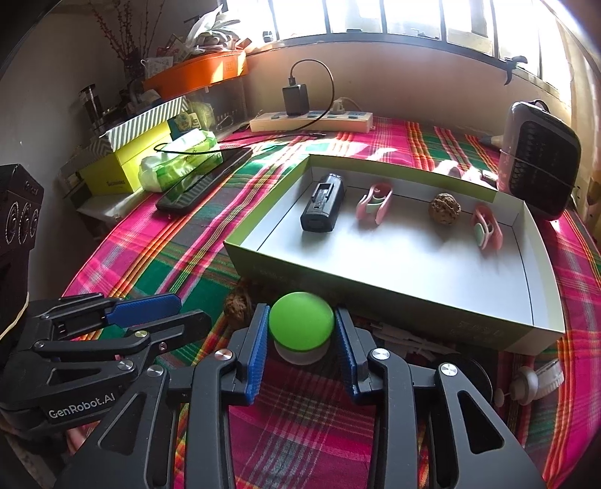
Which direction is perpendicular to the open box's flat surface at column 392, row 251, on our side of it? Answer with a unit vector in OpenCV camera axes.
x=-0.13, y=-0.69, z=-0.72

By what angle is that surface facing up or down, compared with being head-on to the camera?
up by 43°

